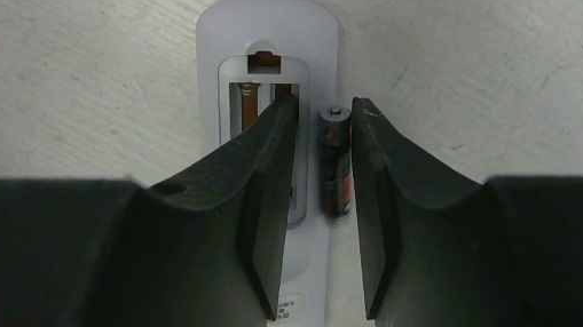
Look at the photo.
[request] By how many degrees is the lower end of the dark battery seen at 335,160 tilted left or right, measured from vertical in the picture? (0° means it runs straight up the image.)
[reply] right by 2°
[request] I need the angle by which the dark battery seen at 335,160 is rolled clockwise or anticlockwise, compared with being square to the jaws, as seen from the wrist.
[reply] anticlockwise by 2°
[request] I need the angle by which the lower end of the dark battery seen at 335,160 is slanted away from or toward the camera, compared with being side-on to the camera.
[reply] away from the camera by 37°
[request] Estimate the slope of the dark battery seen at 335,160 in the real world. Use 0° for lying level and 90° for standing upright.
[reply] 6°
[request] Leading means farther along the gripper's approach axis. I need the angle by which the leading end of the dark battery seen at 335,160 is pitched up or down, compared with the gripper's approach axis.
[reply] up by 63°
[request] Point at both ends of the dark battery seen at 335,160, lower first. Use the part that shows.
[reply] 337,217 and 333,106
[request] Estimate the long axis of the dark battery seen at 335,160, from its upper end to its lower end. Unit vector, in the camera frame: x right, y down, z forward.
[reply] [0.07, 0.81, 0.59]
